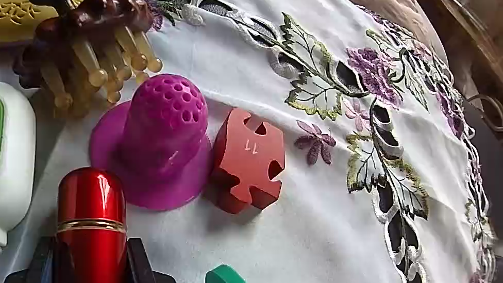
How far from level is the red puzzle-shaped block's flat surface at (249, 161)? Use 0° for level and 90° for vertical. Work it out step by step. Normal (right, down, forward): [0.45, -0.49, -0.75]
Up: [0.44, -0.49, -0.76]
Result: 1 degree.
